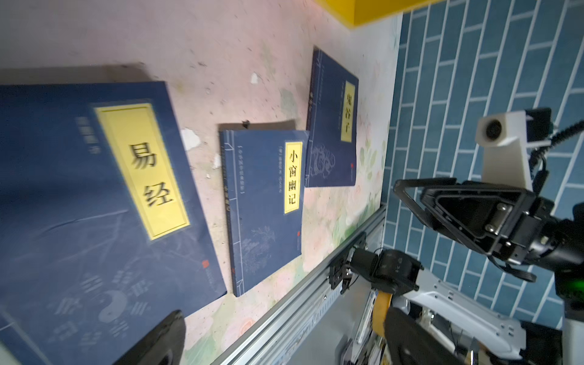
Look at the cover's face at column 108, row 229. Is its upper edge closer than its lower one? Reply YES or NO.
YES
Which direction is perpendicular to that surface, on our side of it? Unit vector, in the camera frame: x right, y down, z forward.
(0.73, 0.16, -0.66)
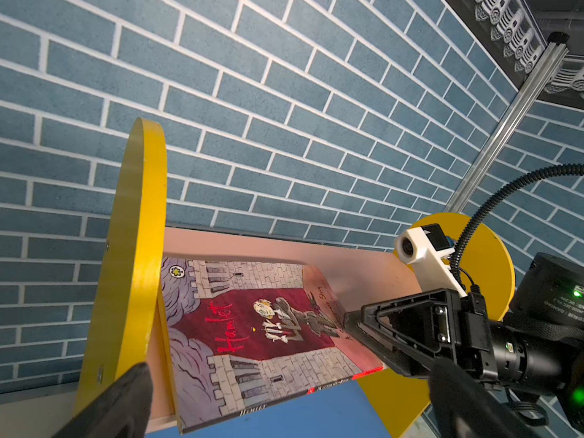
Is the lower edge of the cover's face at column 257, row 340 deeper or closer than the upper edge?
Closer
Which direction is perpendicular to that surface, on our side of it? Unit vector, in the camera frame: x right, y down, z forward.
(0.43, -0.80, -0.42)
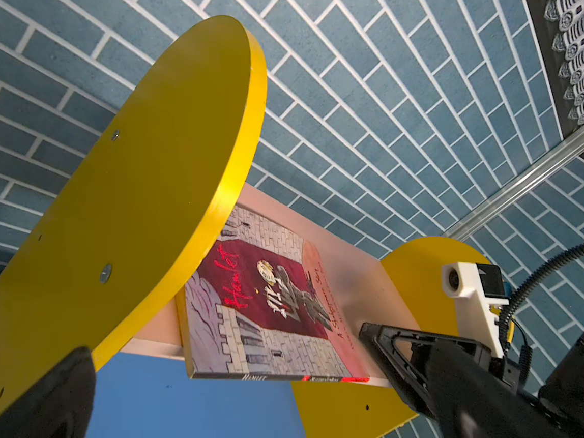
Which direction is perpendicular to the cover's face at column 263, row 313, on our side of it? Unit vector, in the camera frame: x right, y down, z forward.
(0.73, -0.56, -0.38)
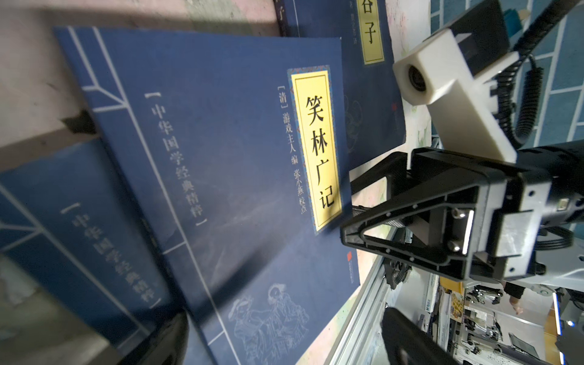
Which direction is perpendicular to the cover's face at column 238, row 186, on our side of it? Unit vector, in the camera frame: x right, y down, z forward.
(0.67, 0.11, -0.74)
